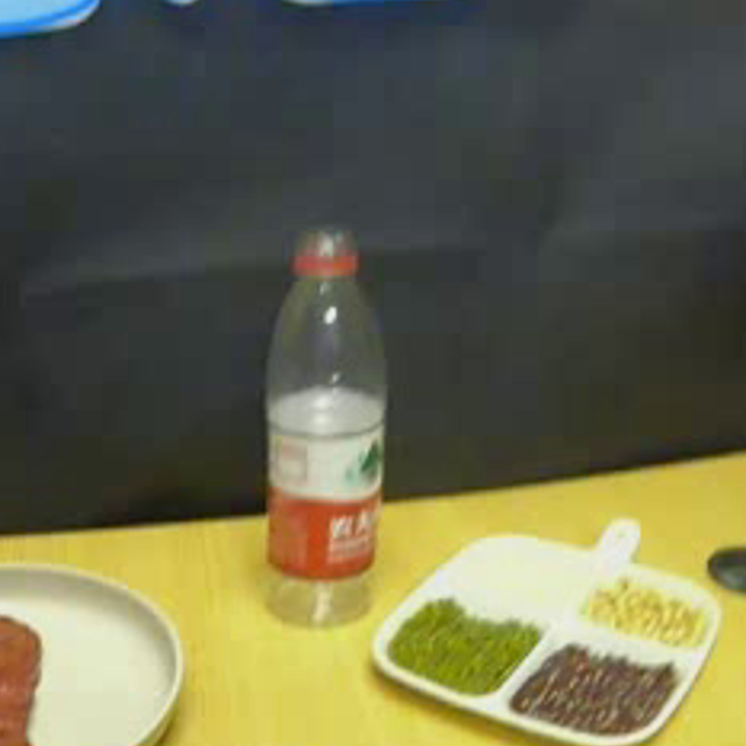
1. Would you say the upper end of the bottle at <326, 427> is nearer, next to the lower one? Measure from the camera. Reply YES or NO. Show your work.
Ends: upper <322, 228>; lower <317, 626>
Axis, lower to upper (right, down, forward): (0.01, -0.98, -0.18)
Result: YES
